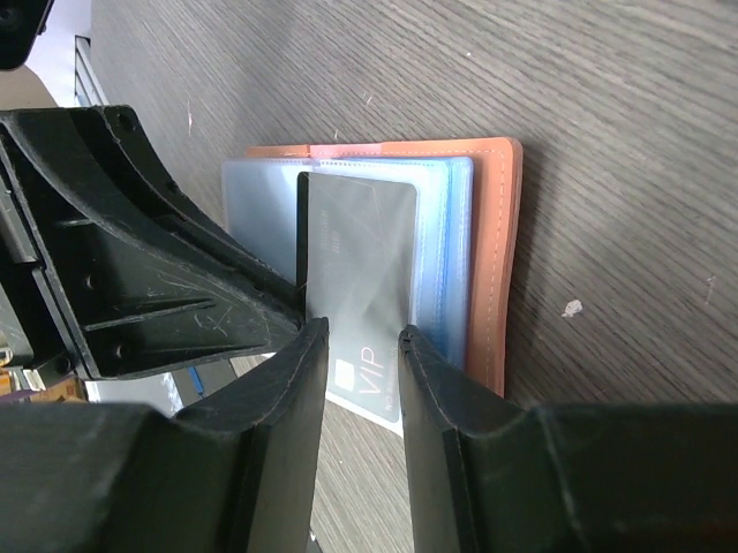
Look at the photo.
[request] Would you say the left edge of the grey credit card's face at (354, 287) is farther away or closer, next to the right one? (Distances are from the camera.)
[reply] farther away
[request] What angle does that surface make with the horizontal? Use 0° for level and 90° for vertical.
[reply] 10°
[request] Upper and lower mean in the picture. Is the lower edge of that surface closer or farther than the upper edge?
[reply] farther
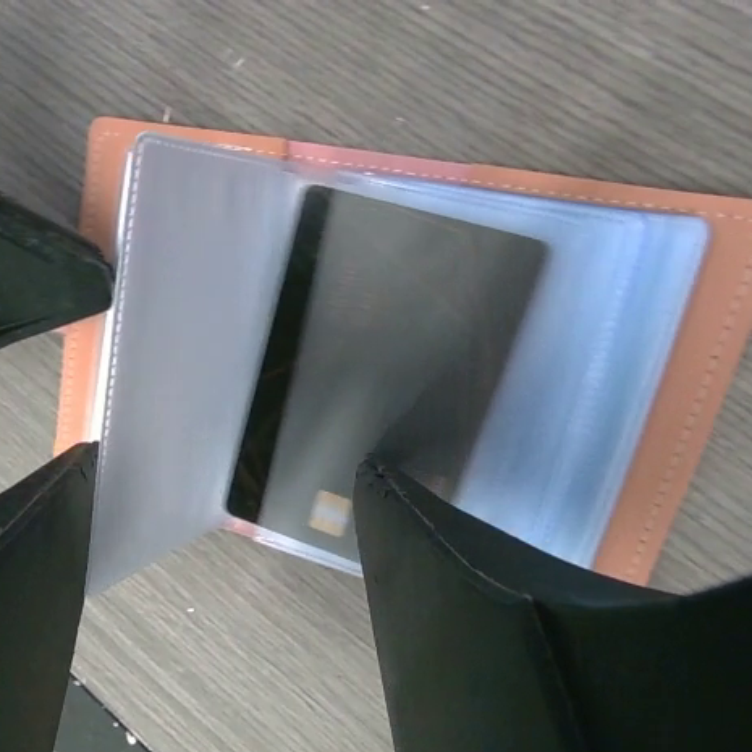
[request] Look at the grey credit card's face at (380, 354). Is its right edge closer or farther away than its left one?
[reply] closer
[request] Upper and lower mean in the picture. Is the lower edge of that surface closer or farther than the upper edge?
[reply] farther
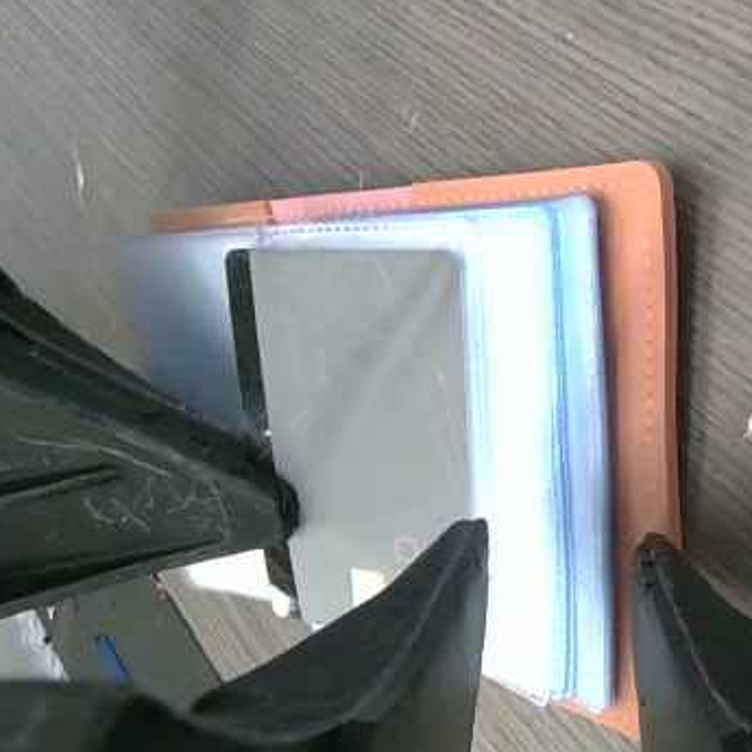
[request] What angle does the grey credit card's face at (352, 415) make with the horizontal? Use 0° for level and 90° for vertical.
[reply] 13°
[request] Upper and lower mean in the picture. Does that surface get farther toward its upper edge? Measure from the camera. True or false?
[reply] false
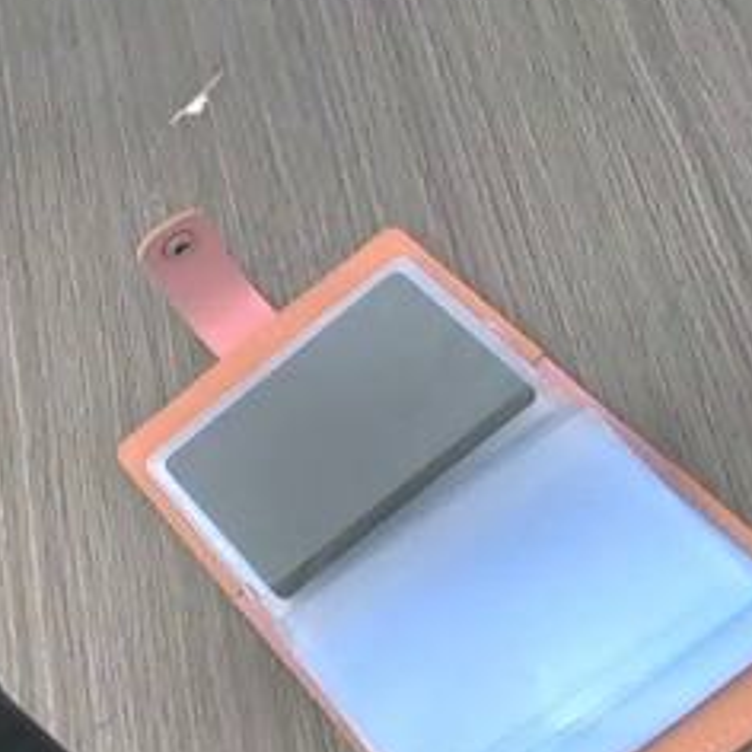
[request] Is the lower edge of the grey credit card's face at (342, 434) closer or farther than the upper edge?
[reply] closer
